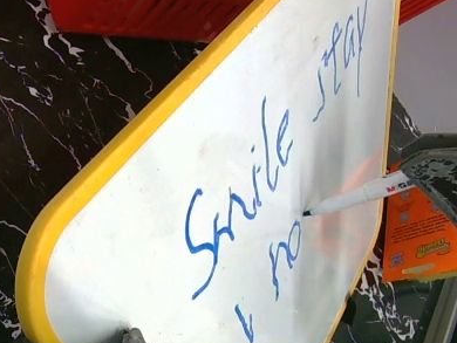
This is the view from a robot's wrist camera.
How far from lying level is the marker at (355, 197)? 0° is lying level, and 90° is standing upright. 86°
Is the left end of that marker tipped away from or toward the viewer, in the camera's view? away
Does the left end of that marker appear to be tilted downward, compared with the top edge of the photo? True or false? true
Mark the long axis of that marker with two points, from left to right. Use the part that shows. (304, 214) and (412, 178)
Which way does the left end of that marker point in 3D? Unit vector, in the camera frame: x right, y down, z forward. (-0.73, 0.35, 0.59)
